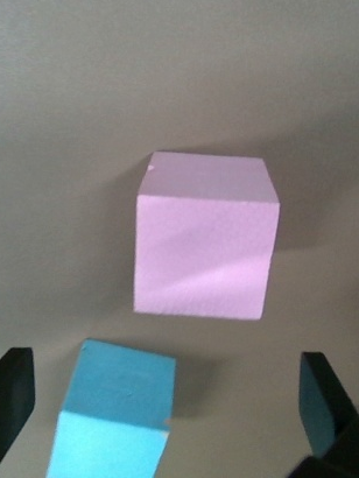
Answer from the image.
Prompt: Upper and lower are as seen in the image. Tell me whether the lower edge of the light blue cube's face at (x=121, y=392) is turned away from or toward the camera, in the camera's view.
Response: toward

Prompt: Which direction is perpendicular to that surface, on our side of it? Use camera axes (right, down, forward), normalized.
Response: (0.24, -0.83, -0.49)

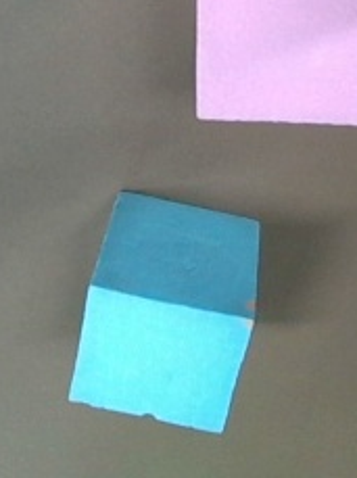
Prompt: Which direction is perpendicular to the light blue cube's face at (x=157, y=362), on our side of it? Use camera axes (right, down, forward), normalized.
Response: (-0.11, 0.61, -0.79)

